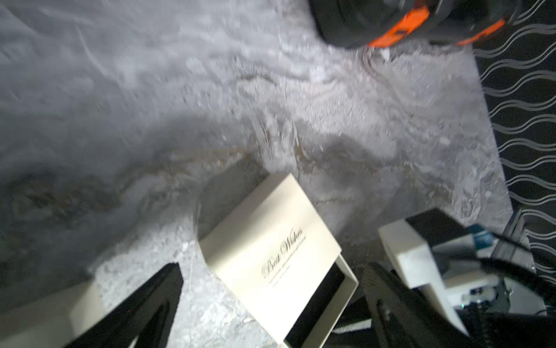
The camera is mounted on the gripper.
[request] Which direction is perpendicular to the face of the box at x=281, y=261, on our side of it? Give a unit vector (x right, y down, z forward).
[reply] (0.46, -0.01, -0.89)
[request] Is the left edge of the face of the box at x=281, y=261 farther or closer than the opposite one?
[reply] Closer
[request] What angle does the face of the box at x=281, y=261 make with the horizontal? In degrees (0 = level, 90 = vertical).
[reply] 0 degrees
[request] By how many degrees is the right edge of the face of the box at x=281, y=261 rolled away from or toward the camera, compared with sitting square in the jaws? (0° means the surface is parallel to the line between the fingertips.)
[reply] Away from the camera by 27 degrees
